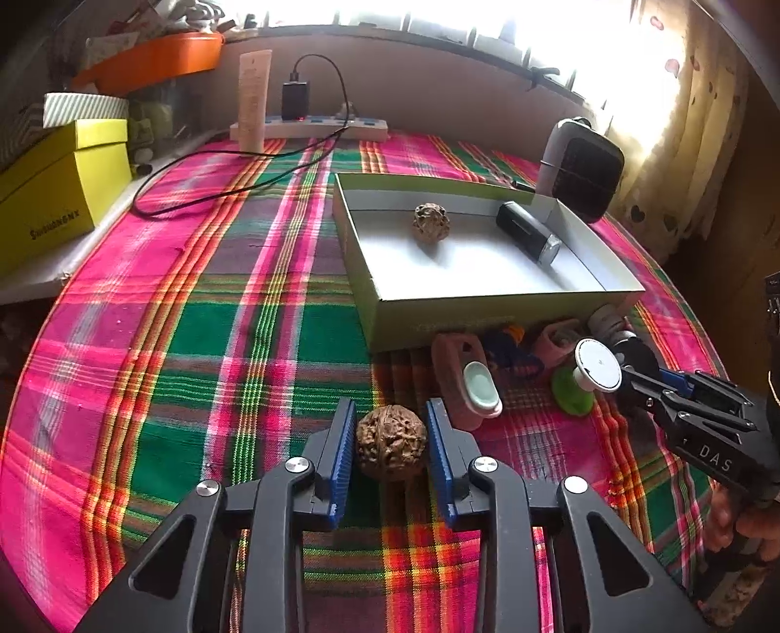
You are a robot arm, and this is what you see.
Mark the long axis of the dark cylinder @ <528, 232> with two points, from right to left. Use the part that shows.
<556, 258> and <500, 206>
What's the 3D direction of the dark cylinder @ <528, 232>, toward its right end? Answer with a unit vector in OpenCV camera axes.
x=0.44, y=0.73, z=-0.52
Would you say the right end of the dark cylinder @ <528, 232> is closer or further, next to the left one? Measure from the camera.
Closer.
